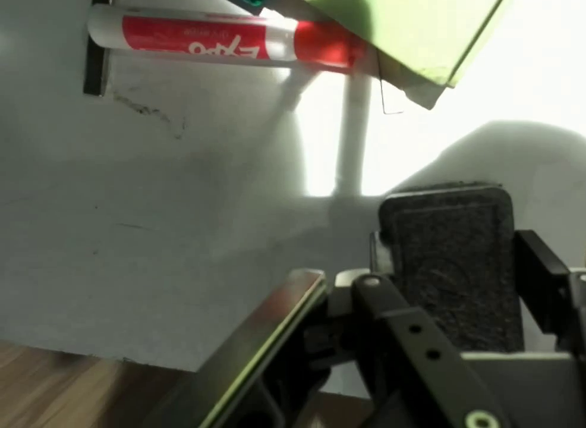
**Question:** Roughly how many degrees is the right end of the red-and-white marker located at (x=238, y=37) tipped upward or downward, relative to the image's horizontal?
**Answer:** 4° down

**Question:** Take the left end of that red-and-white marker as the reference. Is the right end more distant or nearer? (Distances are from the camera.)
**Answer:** nearer

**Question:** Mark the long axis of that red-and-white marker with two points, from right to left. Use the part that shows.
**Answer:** (x=364, y=47) and (x=87, y=25)

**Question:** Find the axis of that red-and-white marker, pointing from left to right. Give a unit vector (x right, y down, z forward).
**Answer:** [0.94, 0.12, -0.32]

